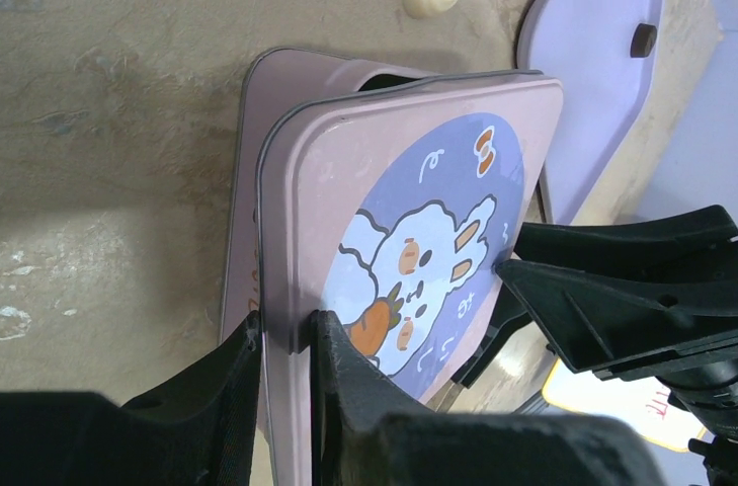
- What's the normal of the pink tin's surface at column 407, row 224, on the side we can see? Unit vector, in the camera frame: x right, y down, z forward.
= x=0.74, y=0.39, z=-0.55
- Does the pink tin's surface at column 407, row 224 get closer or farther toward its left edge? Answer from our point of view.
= closer
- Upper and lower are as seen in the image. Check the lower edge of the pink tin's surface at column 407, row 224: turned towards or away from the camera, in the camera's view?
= away
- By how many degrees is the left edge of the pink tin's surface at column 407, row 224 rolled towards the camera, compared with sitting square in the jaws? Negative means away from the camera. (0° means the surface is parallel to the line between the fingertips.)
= 42
